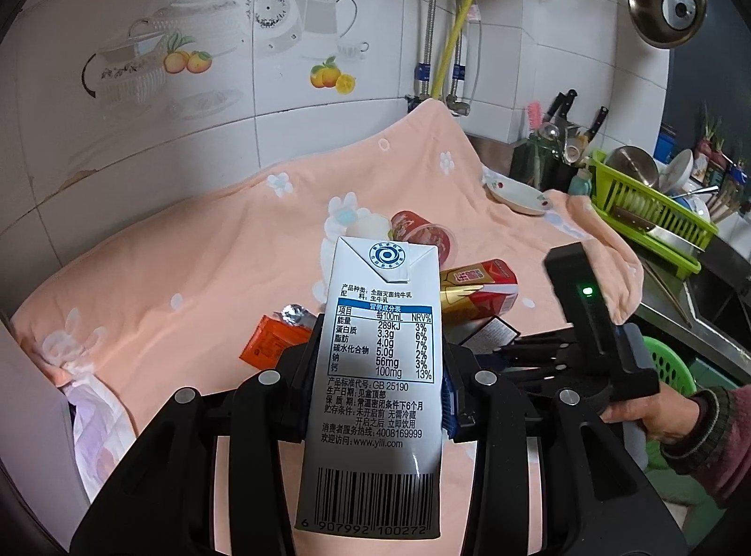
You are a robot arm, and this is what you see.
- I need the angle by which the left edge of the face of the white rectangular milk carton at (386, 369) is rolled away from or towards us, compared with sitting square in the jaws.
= 2° towards
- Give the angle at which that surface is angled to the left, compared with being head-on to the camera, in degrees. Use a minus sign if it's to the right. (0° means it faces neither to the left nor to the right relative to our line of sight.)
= -5
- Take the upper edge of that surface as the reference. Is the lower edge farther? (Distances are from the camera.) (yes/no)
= no
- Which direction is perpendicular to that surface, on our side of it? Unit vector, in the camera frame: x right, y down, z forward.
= (0.05, -0.48, -0.88)
